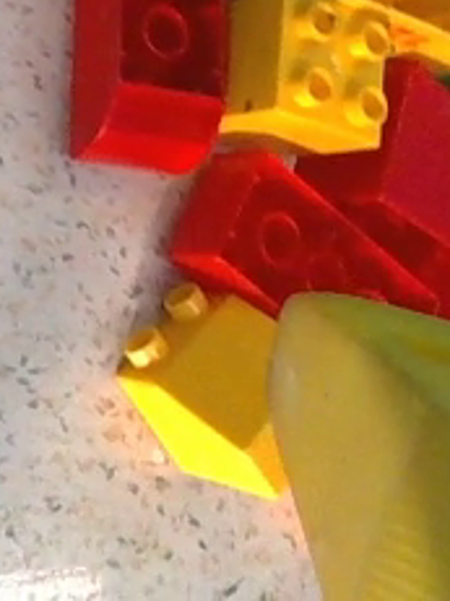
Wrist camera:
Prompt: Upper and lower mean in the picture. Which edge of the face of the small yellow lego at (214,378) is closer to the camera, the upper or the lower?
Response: lower

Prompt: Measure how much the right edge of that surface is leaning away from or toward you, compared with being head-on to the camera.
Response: 1 degree away

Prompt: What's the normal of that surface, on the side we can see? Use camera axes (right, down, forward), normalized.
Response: (0.02, -0.57, -0.82)

